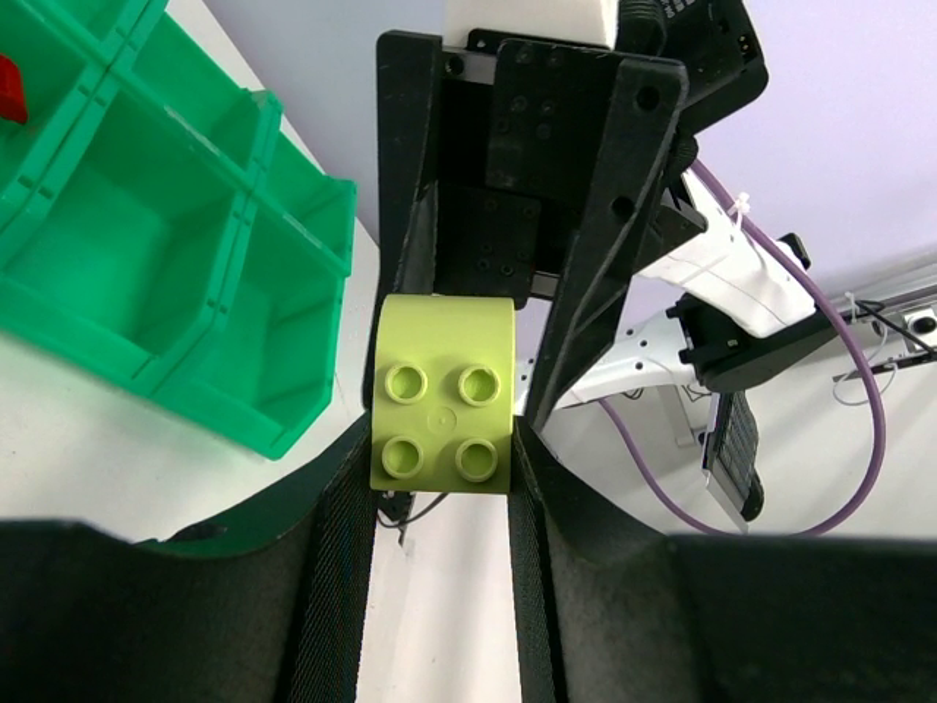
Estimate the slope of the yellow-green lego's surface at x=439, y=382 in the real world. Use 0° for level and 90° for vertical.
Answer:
63°
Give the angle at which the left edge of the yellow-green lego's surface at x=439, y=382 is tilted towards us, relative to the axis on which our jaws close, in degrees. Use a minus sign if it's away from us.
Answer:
1
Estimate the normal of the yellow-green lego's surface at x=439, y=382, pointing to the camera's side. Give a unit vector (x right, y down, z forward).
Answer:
[0.01, -0.19, -0.98]
